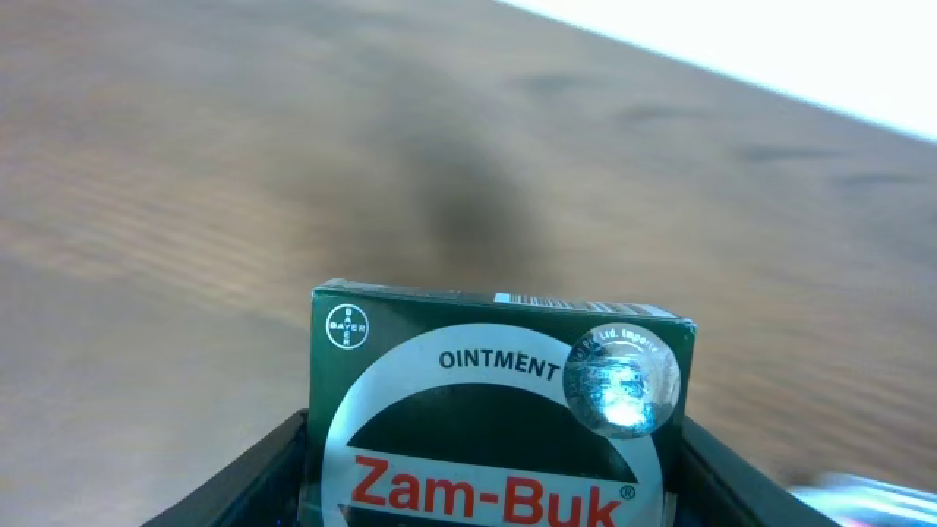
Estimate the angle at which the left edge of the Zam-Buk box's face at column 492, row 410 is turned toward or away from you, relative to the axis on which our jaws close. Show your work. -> Normal (right, down, forward): x=-0.10, y=0.01, z=-1.00
Line between the fingertips: x=1.00, y=0.01, z=-0.01
Result: 5 degrees away
